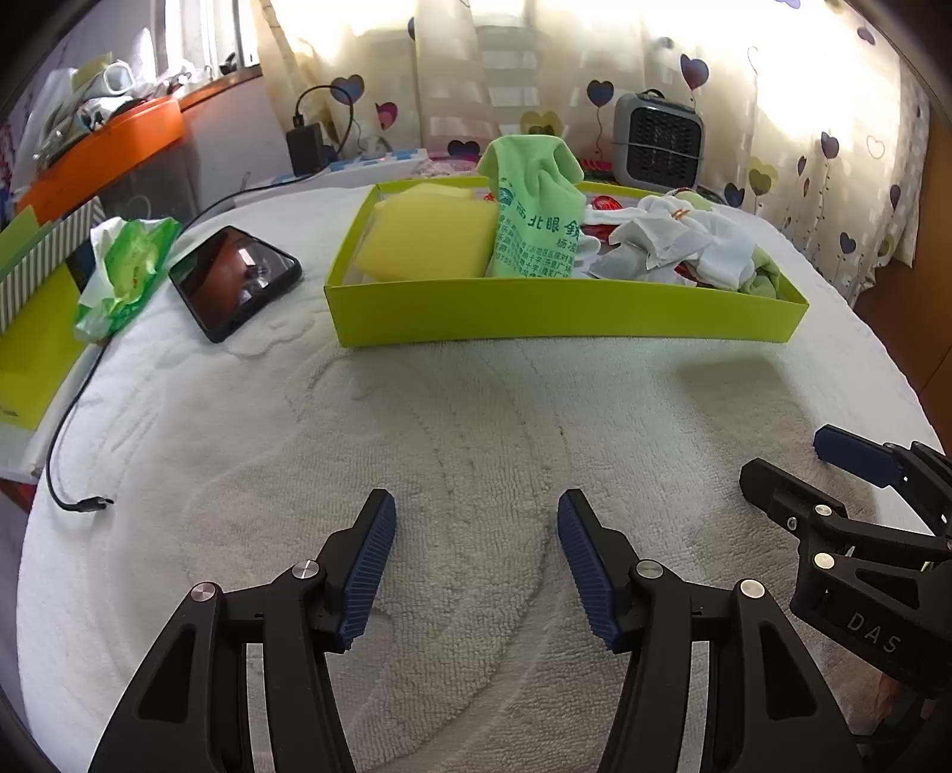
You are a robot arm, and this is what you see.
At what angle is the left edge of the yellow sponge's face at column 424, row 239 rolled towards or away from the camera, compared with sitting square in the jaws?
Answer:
Away by 10 deg.
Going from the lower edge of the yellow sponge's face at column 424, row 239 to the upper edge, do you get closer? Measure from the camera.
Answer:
No.
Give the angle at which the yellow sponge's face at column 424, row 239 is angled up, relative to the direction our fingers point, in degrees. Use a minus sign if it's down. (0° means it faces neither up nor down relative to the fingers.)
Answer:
20
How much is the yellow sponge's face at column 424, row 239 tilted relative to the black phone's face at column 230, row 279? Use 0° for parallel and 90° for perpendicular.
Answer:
29 deg.
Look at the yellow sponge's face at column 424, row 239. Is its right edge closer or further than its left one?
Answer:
Closer.
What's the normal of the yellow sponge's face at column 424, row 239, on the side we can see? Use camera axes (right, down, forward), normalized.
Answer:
(-0.17, -0.13, -0.98)
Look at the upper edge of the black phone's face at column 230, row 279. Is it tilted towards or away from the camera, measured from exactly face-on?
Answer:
Away.
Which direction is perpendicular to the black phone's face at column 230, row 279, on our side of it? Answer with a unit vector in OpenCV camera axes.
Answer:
(-0.03, -0.58, -0.81)
